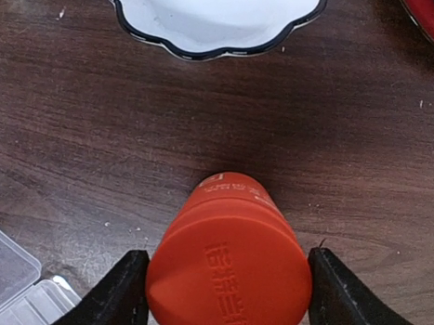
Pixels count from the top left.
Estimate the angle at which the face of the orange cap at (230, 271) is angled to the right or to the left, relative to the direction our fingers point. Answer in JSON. {"direction": "right", "degrees": 3}
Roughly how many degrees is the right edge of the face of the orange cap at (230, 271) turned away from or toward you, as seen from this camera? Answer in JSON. {"direction": "away", "degrees": 3}
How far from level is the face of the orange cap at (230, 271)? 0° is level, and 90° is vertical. 13 degrees.
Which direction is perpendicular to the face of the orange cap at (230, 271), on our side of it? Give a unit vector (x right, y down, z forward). (0.01, -0.14, -0.99)
